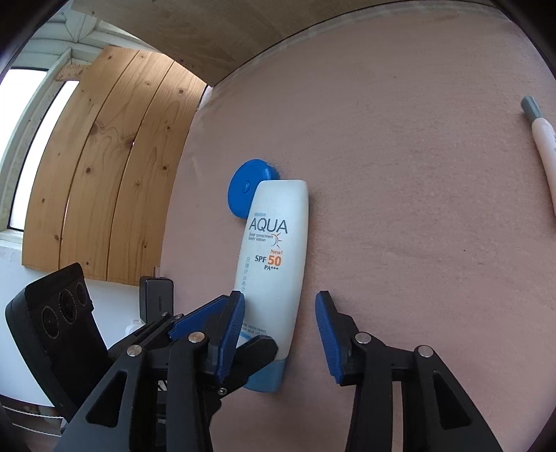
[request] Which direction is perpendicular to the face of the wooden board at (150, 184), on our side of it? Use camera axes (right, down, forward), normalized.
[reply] (0.59, -0.06, -0.81)
